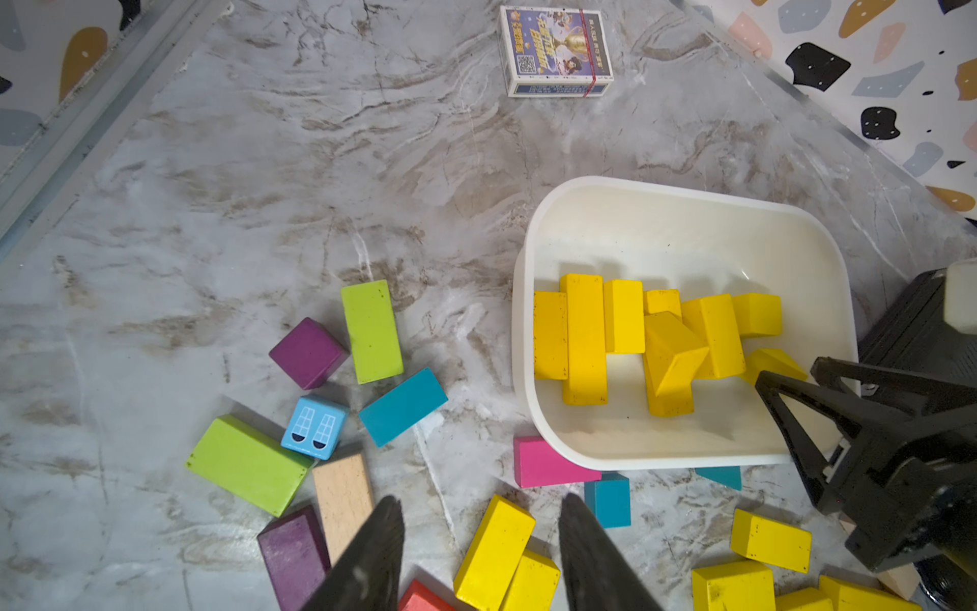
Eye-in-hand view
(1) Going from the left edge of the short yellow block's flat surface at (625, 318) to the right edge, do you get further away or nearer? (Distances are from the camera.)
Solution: Further away.
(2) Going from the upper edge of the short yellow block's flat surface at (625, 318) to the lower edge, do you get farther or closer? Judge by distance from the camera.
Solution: Closer.
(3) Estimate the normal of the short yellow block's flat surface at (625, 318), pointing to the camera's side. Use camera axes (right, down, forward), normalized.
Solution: [0.17, -0.16, -0.97]
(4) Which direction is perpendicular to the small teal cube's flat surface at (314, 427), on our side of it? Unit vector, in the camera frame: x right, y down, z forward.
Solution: [0.21, -0.16, -0.96]
